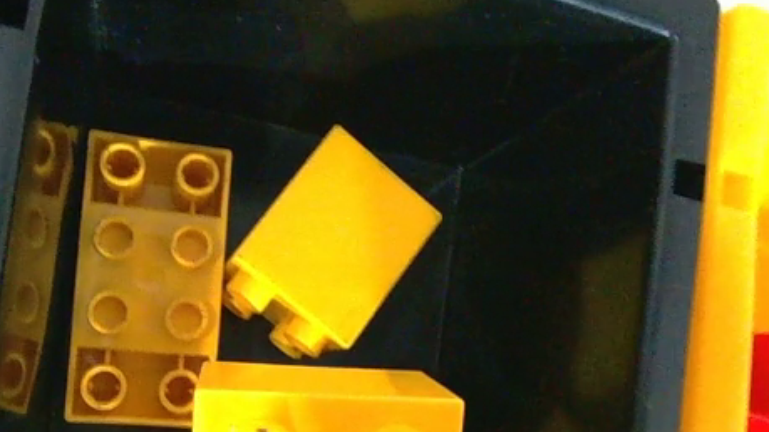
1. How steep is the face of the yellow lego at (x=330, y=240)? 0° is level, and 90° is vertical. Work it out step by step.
Normal (right, down, forward): (0.37, -0.22, -0.90)
Up: (0.36, -0.23, -0.90)
Result: 1°
